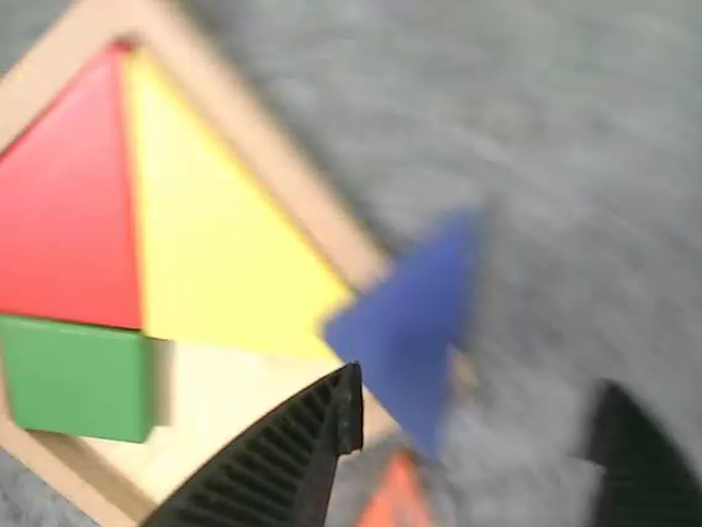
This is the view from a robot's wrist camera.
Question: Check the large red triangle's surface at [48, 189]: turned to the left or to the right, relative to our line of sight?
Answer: Left.

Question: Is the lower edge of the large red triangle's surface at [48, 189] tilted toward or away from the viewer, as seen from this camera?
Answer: Away.

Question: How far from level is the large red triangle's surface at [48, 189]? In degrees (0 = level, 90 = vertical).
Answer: 1°.

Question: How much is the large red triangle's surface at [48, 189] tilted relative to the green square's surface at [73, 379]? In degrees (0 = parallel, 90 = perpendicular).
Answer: 1°.

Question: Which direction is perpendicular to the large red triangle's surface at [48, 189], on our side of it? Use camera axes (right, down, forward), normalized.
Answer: x=-0.08, y=0.34, z=-0.94

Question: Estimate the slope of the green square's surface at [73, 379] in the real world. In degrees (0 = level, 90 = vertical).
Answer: 1°.

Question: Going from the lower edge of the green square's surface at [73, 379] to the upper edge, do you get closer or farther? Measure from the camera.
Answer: Closer.

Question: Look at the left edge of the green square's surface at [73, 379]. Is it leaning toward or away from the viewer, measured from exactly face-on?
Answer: Away.

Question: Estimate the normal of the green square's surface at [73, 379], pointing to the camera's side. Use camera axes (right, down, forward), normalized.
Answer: x=-0.09, y=0.35, z=-0.93

